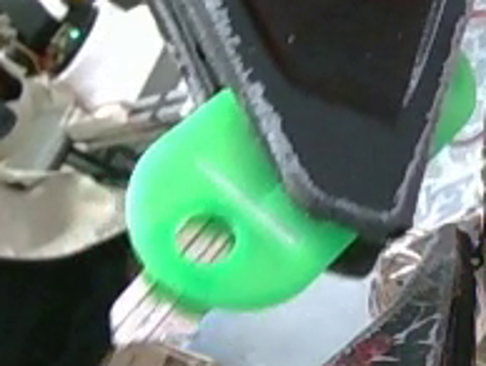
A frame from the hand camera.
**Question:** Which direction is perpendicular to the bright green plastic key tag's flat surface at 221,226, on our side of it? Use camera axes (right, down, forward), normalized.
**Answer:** [0.14, -0.40, -0.90]

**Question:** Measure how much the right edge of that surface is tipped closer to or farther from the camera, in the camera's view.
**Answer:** 8° farther.

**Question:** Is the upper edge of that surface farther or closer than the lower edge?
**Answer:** Farther.

